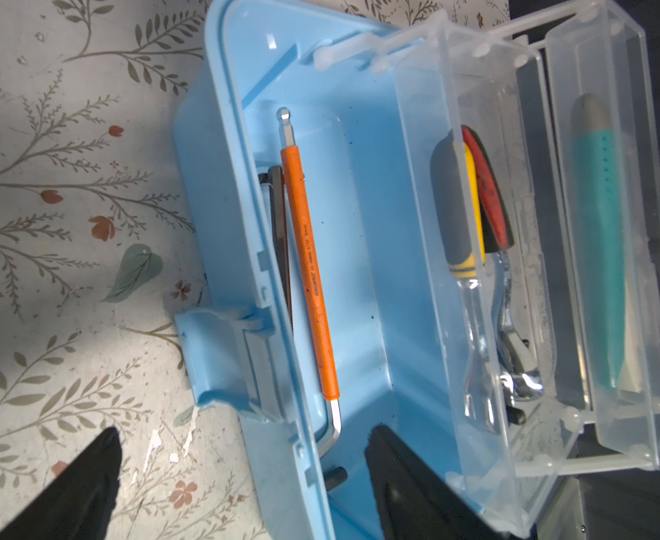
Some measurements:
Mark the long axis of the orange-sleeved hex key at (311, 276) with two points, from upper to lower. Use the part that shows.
(281, 107) and (341, 455)

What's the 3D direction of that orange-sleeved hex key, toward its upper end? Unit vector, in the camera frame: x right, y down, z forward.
x=-0.16, y=-0.97, z=-0.20

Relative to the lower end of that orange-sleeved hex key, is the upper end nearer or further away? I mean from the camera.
Nearer.

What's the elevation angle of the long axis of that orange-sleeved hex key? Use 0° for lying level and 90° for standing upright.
4°.

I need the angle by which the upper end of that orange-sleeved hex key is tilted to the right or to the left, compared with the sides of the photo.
Left by 10°.

